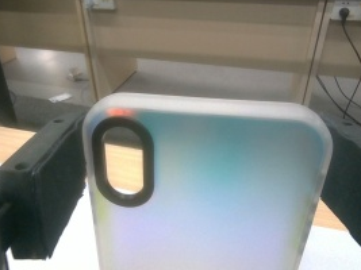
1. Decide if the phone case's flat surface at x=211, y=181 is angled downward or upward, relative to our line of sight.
Downward
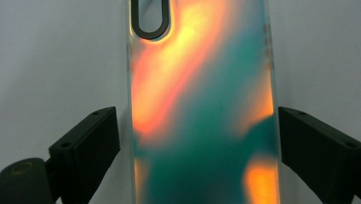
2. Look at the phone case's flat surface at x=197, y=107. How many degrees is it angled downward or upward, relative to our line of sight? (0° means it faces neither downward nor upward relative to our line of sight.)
2° upward
